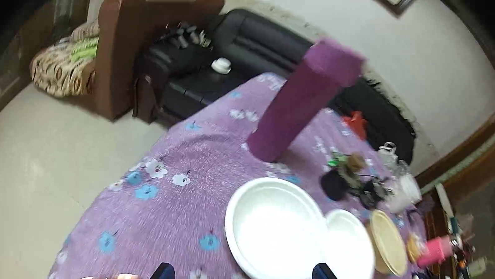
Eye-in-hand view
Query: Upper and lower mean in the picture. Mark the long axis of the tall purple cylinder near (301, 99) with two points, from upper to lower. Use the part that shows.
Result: (348, 45) and (255, 157)
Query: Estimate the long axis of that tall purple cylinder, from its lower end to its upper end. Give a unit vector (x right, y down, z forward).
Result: x=0.42, y=-0.65, z=-0.64
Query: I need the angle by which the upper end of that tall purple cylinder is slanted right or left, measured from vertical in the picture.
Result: right by 40°
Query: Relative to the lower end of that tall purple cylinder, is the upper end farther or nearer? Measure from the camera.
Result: nearer
